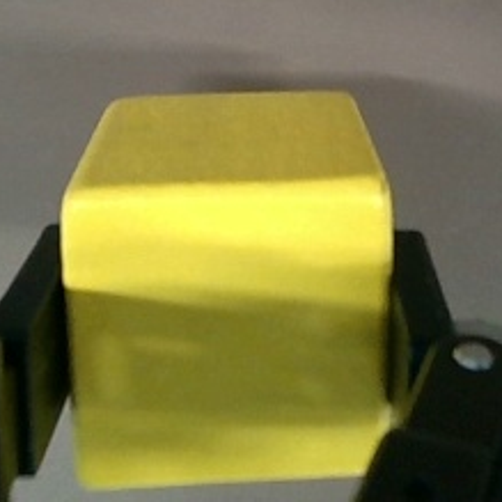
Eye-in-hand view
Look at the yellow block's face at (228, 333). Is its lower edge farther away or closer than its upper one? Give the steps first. Normal (right, down, forward): (0.00, 0.42, -0.91)
Result: farther away
